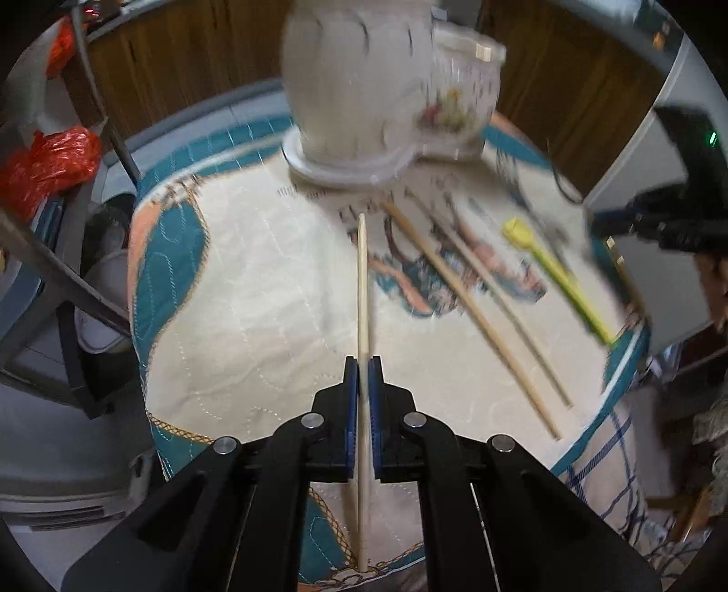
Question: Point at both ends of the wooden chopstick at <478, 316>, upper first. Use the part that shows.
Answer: <383, 199> and <558, 440>

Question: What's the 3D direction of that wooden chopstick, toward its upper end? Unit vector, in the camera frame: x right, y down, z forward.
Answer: (-0.53, -0.78, 0.32)

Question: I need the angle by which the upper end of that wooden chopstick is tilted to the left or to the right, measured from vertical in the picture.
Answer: 36 degrees to the left

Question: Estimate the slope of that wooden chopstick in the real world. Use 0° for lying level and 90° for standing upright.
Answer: 0 degrees

